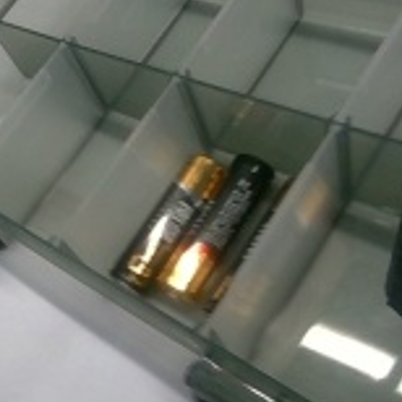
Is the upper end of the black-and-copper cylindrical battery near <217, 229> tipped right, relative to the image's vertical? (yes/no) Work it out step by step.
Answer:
Ends: upper <263, 162>; lower <172, 295>
Result: Yes.
